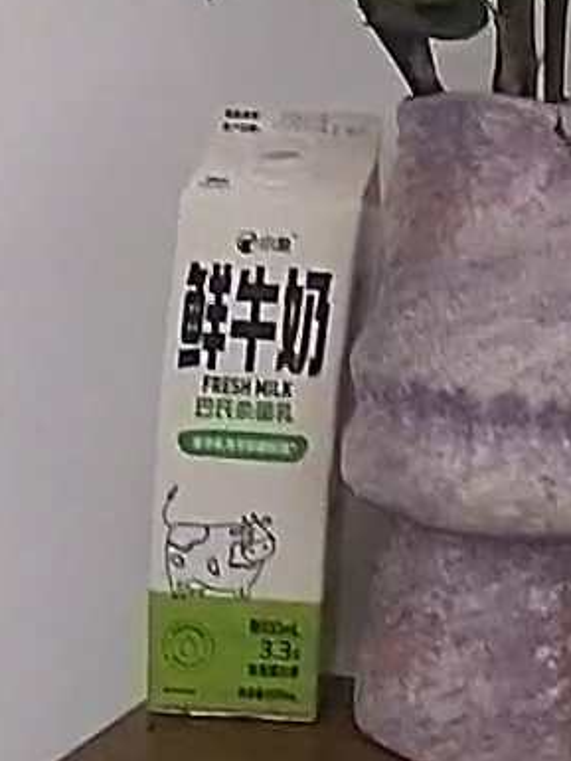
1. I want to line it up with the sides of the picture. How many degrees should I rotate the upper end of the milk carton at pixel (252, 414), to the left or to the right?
Turn it 4° left.
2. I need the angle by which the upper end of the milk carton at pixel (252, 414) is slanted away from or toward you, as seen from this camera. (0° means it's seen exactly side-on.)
7° toward.
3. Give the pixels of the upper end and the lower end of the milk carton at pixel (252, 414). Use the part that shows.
(283, 108) and (245, 724)
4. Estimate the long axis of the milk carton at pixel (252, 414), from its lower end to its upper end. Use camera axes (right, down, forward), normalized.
[0.05, -0.99, -0.09]
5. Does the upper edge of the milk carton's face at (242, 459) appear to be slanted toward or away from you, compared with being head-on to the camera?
Toward.
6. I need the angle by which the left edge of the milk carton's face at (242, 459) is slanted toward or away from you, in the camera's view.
12° away.
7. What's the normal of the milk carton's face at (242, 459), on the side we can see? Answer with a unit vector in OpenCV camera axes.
[-0.18, 0.09, -0.98]
